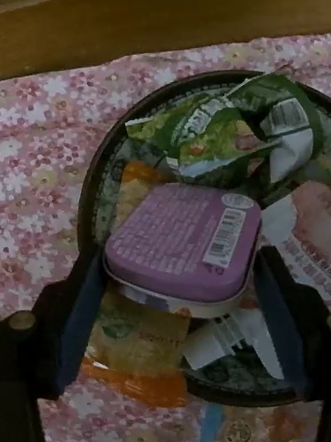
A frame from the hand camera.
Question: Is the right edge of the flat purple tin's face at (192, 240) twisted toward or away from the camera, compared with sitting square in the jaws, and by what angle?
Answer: 0°

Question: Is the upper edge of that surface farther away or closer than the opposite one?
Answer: farther away

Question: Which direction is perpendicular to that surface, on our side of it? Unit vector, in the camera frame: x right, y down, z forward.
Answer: (-0.01, -0.79, -0.61)

